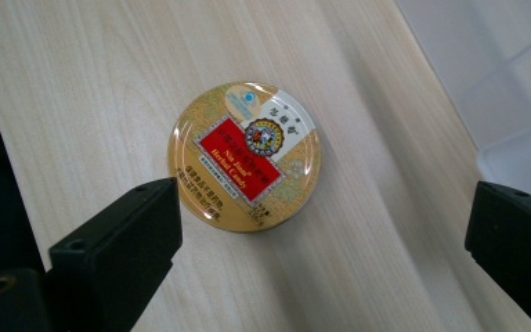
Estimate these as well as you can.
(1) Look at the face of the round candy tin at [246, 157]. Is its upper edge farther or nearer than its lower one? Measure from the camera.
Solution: farther
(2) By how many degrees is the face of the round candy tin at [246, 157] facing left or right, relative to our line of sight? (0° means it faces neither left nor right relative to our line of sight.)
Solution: left by 6°
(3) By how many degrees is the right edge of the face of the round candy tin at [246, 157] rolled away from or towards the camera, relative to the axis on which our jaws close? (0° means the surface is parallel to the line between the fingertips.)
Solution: away by 3°
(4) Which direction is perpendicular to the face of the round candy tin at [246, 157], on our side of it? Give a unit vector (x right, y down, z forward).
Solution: x=-0.04, y=-0.17, z=-0.98
